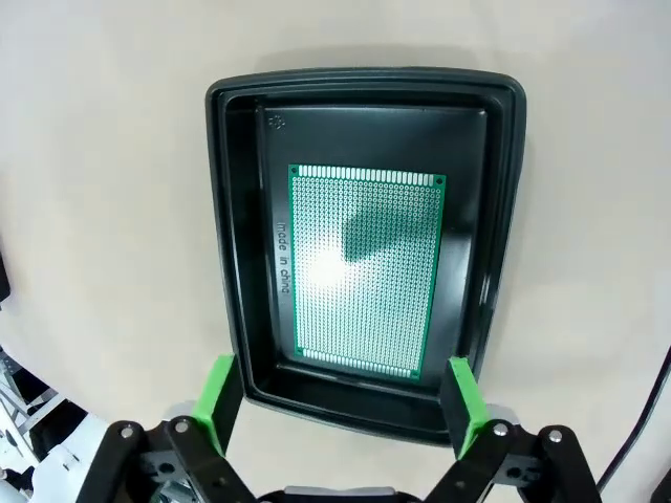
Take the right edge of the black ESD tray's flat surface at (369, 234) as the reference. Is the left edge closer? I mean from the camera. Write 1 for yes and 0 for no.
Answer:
0
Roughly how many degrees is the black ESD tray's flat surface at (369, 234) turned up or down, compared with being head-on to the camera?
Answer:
18° down
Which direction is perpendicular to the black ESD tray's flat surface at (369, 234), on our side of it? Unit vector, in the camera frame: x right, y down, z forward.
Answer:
x=-0.30, y=0.35, z=-0.89
